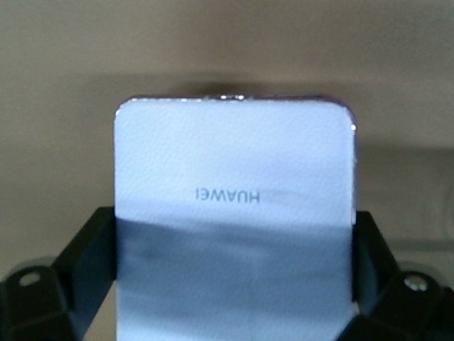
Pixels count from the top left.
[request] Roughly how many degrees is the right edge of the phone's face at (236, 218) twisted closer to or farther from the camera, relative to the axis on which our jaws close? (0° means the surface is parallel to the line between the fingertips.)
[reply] closer by 7 deg
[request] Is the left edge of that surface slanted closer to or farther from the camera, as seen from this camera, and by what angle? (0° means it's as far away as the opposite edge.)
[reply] farther by 11 deg
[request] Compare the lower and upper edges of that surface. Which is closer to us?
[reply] upper
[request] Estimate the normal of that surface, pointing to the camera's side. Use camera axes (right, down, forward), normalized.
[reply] [-0.20, 0.22, -0.96]
